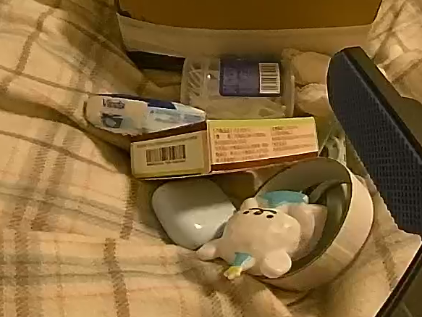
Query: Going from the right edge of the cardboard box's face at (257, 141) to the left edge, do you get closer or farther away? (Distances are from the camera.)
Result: closer
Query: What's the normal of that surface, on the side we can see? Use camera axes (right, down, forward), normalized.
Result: [0.68, -0.09, -0.72]
